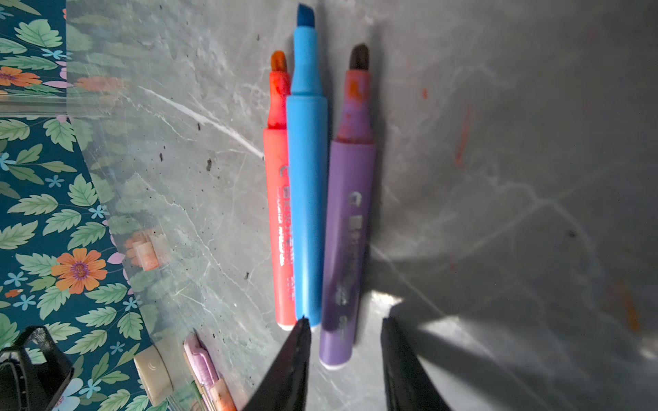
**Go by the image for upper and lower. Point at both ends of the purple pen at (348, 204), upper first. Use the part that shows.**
(362, 44) and (335, 369)

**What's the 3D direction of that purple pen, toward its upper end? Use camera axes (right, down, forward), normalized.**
[0.05, -0.93, -0.37]

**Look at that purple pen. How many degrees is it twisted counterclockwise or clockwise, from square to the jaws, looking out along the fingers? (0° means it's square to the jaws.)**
Clockwise by 4°.

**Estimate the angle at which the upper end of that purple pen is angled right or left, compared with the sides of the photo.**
Right by 5°.

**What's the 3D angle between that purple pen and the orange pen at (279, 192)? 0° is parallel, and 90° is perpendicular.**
4°.

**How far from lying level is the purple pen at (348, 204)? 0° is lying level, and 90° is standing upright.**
1°.

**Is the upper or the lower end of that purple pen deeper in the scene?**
Lower.

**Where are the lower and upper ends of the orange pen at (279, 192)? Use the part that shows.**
(285, 330) and (274, 50)

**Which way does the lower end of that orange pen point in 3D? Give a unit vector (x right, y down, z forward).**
[-0.02, 0.95, 0.31]

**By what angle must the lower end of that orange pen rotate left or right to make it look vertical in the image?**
Turn it left by 2°.

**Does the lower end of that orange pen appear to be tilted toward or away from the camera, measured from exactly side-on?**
Away.

